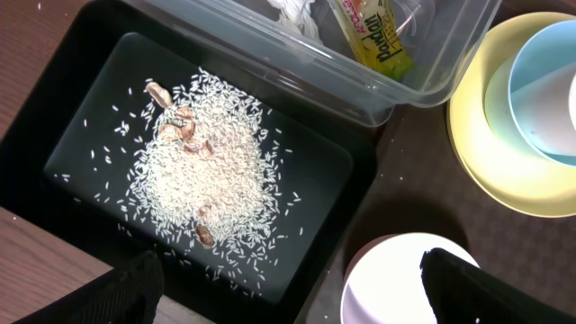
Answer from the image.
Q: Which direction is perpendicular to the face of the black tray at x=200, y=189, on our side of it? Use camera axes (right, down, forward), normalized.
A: (0.03, -0.01, -1.00)
